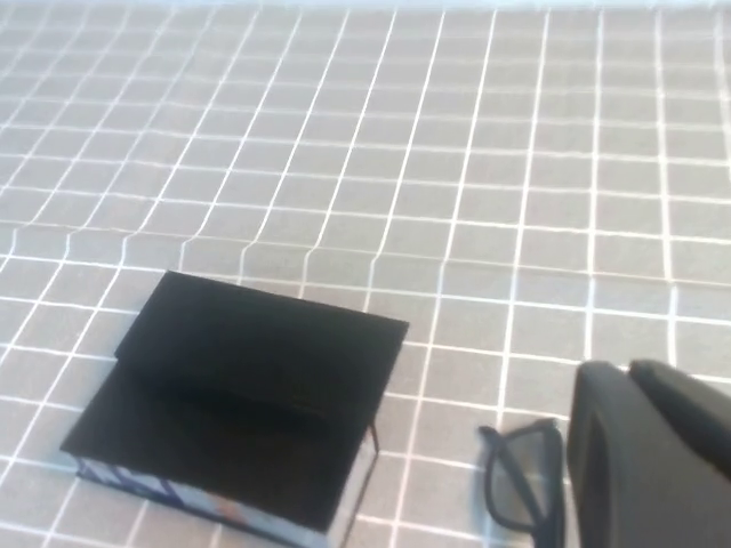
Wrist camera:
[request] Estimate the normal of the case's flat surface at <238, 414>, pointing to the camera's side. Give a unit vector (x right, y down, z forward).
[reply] [-0.11, -0.61, -0.78]
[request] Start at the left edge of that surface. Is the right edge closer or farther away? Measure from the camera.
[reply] Closer
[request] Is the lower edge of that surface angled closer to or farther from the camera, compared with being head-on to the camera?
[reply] Closer
